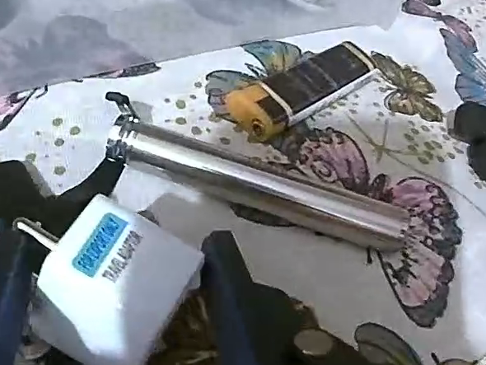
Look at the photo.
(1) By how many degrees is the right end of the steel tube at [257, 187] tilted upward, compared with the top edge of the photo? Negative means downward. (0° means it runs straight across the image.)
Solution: -19
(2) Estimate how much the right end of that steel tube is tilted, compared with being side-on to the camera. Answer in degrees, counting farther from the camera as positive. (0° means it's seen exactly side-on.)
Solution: 2
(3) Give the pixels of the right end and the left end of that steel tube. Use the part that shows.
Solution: [405, 238] and [109, 134]
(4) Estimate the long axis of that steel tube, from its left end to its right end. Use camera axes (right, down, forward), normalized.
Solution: [0.94, 0.33, 0.00]
